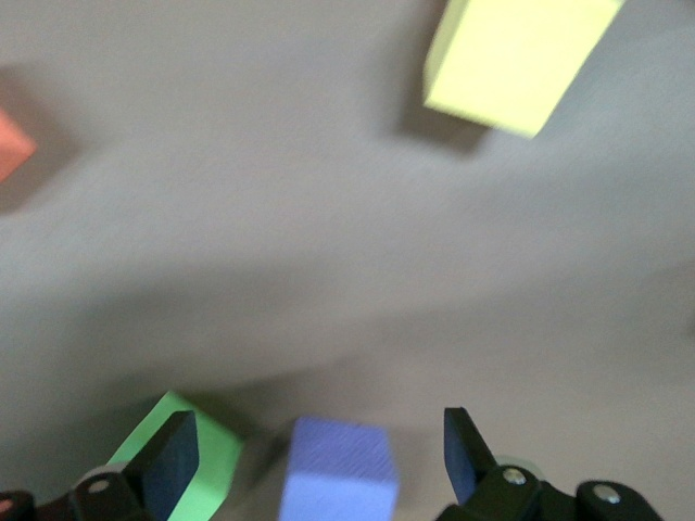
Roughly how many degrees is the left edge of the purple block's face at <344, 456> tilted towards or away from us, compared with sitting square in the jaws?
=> 11° towards us.
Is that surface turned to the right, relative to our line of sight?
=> Yes.
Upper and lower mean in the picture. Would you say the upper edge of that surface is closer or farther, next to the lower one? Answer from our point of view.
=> Farther.
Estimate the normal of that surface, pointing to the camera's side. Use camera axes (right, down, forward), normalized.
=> [0.17, -0.98, -0.13]
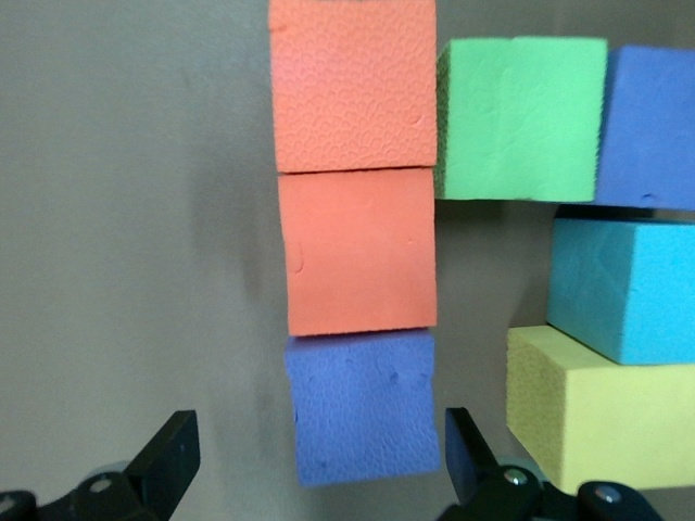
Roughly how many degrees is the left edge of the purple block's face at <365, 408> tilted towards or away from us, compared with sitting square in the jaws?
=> 2° towards us.
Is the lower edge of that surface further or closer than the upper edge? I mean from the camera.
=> Further.
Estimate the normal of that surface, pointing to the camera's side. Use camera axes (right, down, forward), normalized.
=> [0.05, 0.11, -0.99]
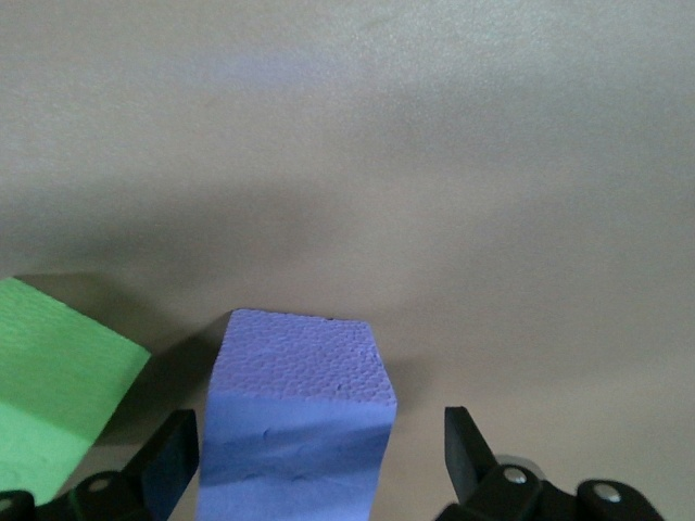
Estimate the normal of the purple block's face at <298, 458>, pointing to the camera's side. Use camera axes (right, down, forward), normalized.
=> [0.11, 0.28, -0.95]
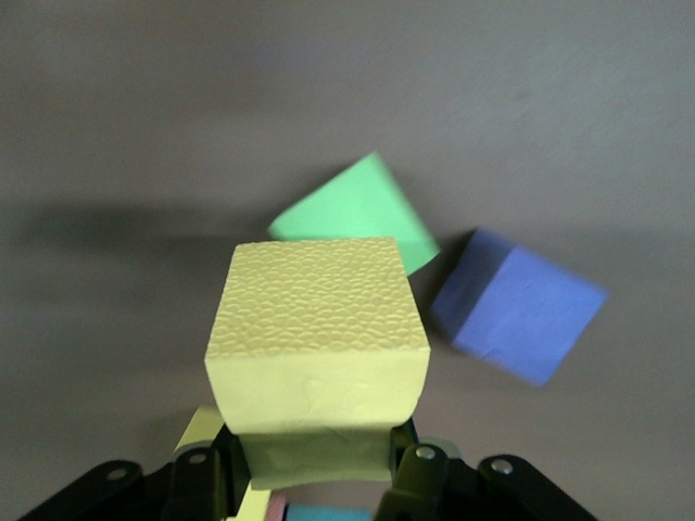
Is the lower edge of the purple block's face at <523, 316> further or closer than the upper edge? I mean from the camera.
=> Further.
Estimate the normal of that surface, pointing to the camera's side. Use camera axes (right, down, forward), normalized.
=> [0.00, 0.24, -0.97]
